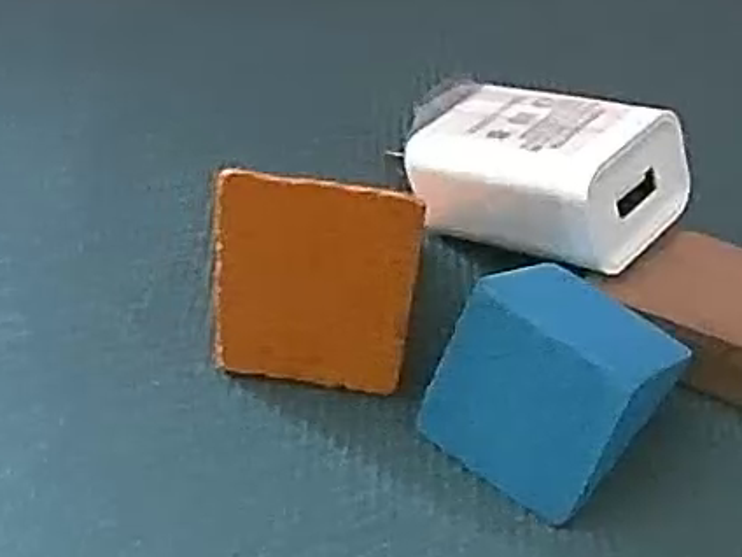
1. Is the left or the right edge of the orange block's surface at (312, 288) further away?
left
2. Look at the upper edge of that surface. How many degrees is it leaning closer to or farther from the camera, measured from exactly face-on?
41° closer
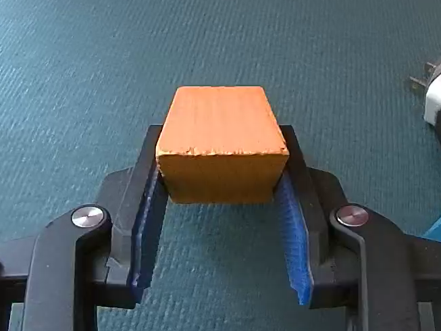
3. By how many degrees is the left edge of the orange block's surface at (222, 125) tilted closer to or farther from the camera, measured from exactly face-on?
3° closer
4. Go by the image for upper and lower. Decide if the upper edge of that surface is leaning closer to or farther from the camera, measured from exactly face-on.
farther
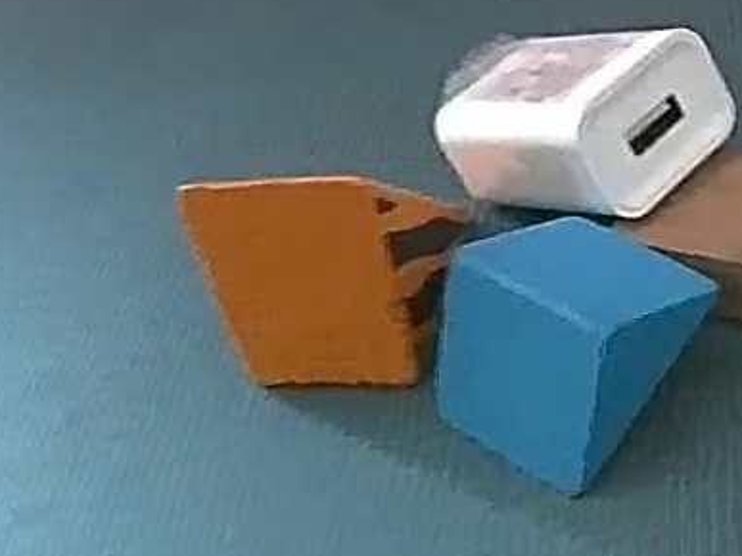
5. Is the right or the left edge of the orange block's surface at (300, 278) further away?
left
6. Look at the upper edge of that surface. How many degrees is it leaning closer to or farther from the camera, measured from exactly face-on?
44° closer
